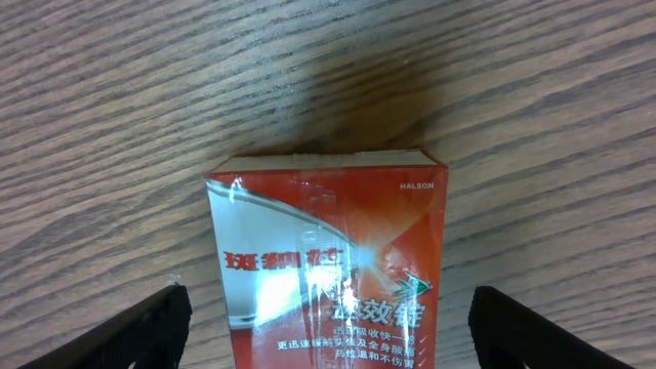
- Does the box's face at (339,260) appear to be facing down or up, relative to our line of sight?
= Down
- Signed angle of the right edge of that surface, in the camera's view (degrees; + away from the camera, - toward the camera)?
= -1
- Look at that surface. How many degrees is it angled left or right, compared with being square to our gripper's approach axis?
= 3° left
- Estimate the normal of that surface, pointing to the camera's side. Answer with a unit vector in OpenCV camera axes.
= (-0.05, 0.26, -0.96)
